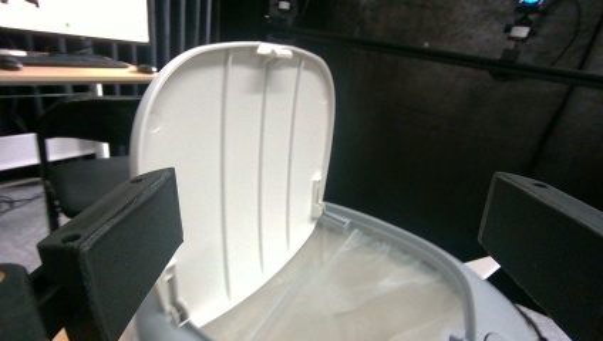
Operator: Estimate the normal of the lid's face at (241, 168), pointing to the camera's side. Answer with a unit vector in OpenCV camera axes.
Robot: [0.85, 0.24, -0.47]
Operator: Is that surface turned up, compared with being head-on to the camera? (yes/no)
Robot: no
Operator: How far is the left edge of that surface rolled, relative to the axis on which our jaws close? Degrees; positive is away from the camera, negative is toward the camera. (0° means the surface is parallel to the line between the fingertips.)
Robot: -58
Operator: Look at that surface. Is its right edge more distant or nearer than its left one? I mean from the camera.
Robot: more distant
